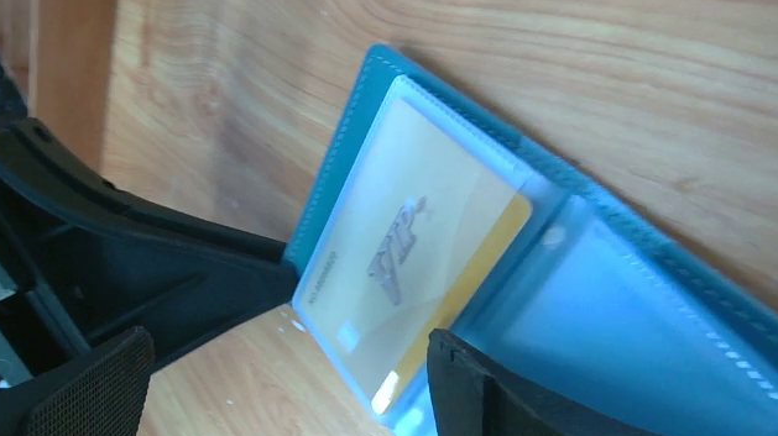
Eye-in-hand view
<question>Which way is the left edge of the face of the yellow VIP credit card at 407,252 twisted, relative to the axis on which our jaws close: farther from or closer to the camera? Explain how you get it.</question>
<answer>Normal (right, down, forward): [-0.70, 0.02, -0.71]
Line between the fingertips: [0.99, 0.01, 0.14]
Result: Farther from the camera</answer>
